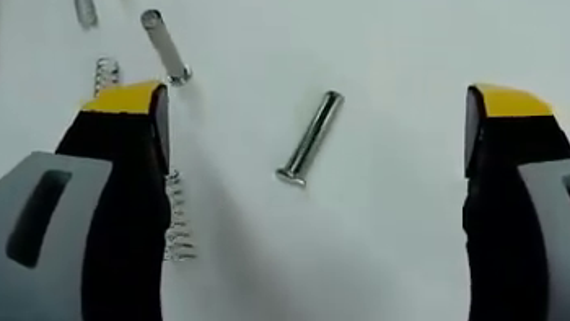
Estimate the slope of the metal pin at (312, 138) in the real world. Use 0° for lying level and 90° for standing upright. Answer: 1 degree.
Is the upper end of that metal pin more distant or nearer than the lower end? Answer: More distant.
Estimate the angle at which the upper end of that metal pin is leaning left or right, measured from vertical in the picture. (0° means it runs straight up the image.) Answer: Right by 29 degrees.
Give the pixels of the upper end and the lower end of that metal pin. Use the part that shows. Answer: (336, 92) and (287, 182)
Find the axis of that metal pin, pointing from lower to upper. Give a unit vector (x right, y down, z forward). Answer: x=0.47, y=-0.86, z=0.22
